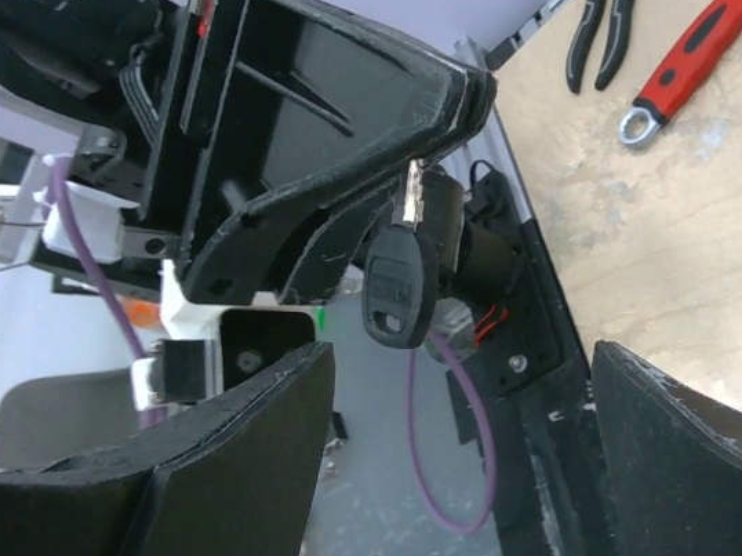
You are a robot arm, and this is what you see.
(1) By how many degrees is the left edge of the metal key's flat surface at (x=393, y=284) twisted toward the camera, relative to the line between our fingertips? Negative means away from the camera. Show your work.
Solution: Normal (right, down, forward): (-0.79, 0.01, -0.61)
Line between the fingertips: (0.99, 0.00, -0.15)
Result: -43
